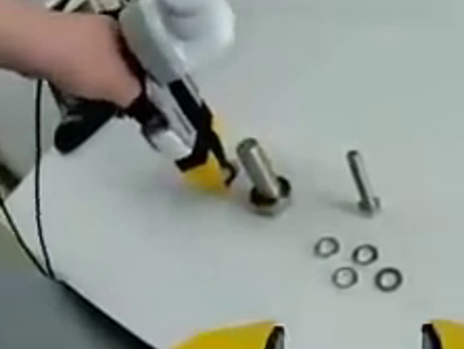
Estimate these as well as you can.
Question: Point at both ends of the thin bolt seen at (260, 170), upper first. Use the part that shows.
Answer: (243, 141) and (276, 199)

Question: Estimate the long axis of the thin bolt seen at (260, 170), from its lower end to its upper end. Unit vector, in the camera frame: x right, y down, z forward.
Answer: [-0.44, -0.70, -0.56]

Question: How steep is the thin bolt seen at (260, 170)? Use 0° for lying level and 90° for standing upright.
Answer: 86 degrees.

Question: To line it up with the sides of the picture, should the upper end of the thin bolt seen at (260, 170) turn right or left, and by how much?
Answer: Turn it 30 degrees right.

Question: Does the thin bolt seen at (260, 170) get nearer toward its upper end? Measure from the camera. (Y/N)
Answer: Y

